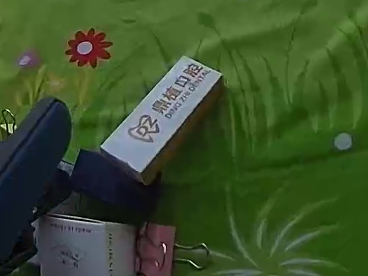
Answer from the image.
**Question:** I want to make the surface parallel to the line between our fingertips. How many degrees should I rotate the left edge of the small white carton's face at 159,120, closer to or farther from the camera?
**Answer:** turn it closer to the camera by 5°

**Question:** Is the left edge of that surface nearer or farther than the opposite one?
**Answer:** farther

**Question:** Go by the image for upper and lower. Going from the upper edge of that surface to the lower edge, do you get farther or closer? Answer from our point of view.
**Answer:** closer

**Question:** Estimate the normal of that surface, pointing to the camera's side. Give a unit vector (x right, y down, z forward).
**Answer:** [-0.17, -0.51, -0.84]

